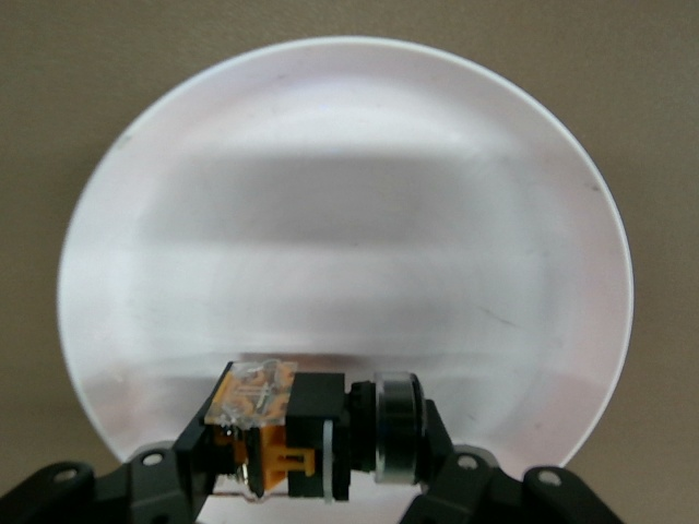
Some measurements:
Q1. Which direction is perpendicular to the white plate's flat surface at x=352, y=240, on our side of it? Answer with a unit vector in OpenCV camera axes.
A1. x=0.02, y=0.31, z=-0.95

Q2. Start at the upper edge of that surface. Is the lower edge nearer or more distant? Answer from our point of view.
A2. More distant.

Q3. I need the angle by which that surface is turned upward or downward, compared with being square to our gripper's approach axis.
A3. Down by 12 degrees.

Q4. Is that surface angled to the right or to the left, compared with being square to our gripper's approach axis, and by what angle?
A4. Right by 1 degree.

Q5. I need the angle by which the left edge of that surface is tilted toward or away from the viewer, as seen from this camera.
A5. Toward by 1 degree.

